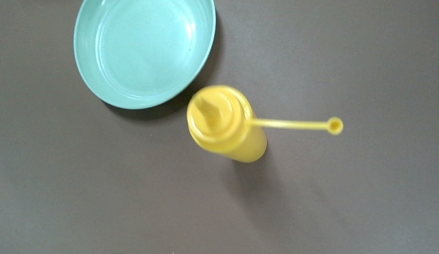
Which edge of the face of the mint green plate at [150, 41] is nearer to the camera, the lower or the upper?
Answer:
Lower
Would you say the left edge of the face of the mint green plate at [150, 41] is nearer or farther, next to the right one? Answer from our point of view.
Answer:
Farther
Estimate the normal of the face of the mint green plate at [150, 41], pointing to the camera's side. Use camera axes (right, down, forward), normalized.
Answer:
[-0.23, -0.20, -0.95]
